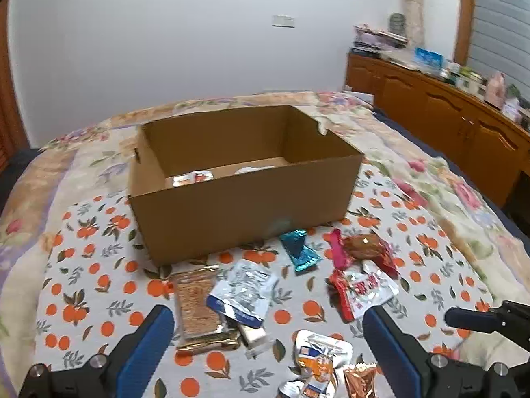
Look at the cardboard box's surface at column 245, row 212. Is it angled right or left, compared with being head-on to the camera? right
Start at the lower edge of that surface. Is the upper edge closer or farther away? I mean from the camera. closer
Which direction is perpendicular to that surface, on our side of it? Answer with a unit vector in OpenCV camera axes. x=0.37, y=0.61, z=-0.70
